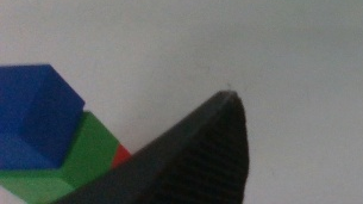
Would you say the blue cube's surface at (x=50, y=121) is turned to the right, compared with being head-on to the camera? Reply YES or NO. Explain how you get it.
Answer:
Normal (right, down, forward): (0.85, 0.02, -0.53)
Result: YES
